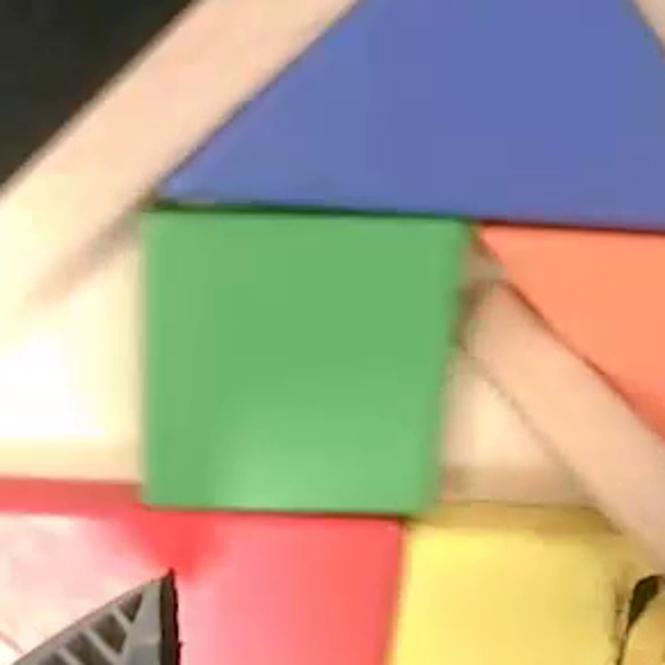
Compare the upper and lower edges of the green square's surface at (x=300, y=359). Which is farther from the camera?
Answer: the lower edge
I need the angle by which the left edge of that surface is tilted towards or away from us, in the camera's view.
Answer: 3 degrees towards us
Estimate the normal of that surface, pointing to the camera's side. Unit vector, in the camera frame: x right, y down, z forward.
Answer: (0.07, 0.29, -0.95)
